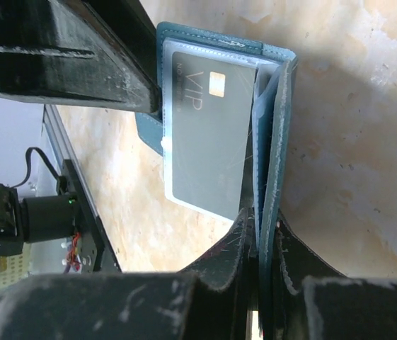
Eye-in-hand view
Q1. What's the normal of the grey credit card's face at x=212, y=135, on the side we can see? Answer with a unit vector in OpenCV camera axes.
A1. [-0.60, 0.39, -0.70]

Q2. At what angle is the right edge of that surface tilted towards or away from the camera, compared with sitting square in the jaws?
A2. Towards by 26 degrees

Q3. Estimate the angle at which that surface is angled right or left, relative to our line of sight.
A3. Left by 37 degrees

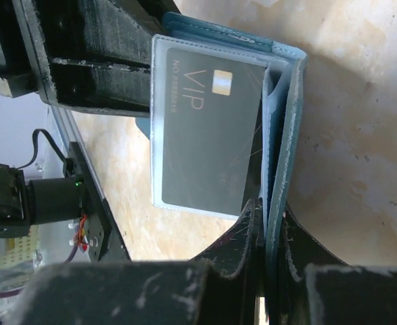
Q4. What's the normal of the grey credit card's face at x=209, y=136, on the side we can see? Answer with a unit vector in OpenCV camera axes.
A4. [-0.31, 0.39, -0.86]

